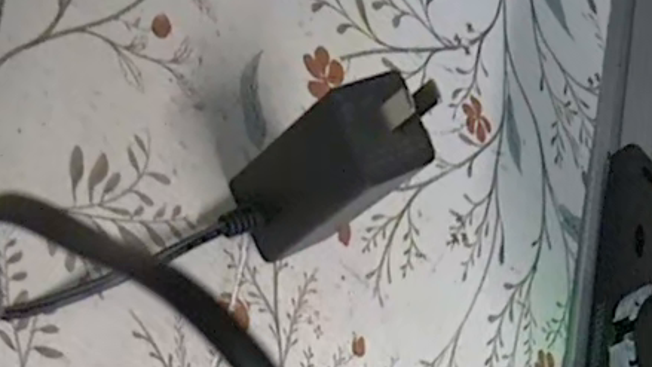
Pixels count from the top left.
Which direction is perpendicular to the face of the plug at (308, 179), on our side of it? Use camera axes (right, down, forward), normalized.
[-0.56, 0.07, -0.83]
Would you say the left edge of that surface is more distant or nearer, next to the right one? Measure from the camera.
More distant
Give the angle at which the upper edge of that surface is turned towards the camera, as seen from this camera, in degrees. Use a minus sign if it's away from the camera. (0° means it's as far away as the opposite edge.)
5
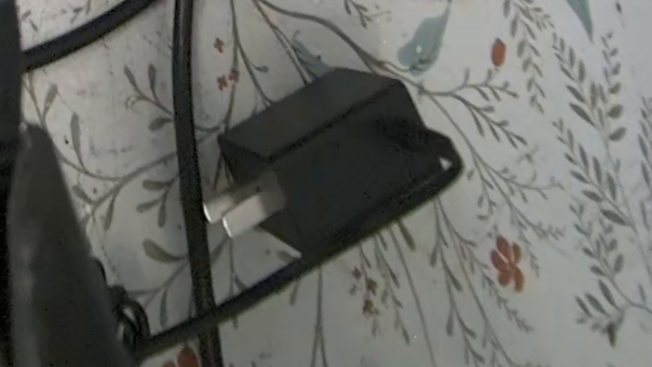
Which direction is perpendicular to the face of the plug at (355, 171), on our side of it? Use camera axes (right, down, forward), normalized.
[0.59, 0.16, -0.79]
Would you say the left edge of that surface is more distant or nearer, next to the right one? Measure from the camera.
Nearer
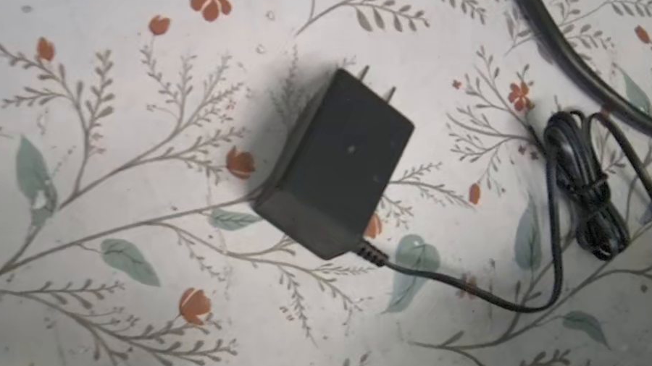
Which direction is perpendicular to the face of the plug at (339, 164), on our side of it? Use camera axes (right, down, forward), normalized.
[0.44, -0.32, -0.84]
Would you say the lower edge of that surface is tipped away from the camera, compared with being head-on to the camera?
No
